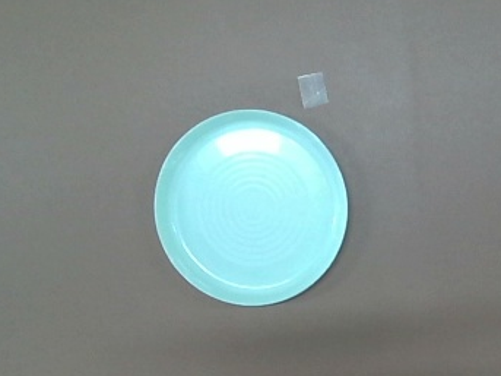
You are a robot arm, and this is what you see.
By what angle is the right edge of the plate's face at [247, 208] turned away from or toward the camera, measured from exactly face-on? toward the camera by 10 degrees
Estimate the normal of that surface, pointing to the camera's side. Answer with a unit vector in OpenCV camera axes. [-0.16, -0.01, -0.99]
